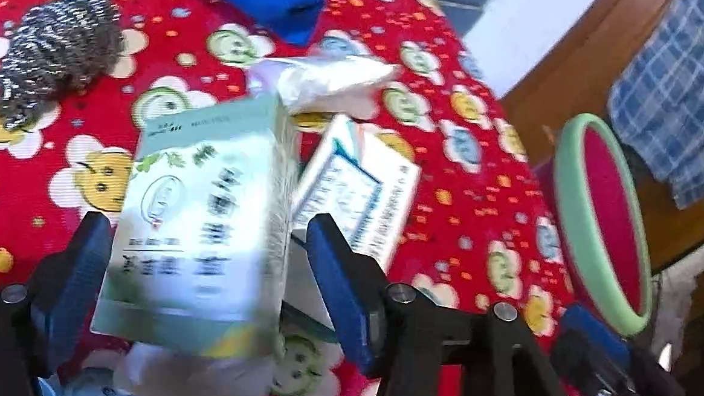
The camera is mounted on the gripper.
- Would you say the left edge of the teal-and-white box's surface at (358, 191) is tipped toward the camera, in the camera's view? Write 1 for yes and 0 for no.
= 1
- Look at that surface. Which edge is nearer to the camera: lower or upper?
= lower
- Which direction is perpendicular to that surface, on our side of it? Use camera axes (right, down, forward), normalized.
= x=0.50, y=-0.36, z=-0.79
